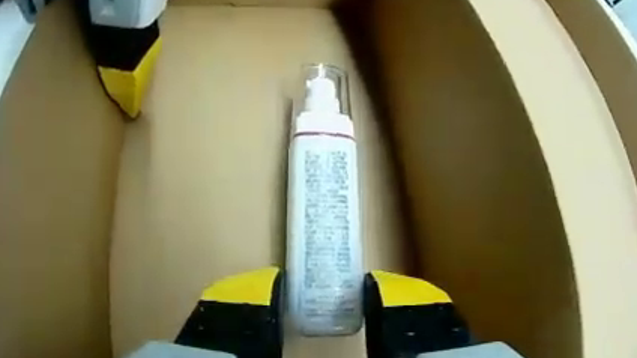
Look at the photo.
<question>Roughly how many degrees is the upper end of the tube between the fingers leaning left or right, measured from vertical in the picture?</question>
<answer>1 degree left</answer>
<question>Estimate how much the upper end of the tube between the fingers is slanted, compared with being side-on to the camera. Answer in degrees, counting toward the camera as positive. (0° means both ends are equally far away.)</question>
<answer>-21</answer>
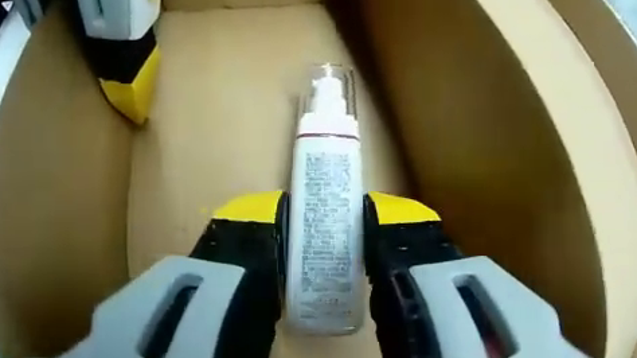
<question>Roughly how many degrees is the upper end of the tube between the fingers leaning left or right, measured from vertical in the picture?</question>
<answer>2 degrees right</answer>
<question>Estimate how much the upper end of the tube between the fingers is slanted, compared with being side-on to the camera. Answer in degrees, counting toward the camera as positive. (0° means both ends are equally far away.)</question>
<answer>-21</answer>
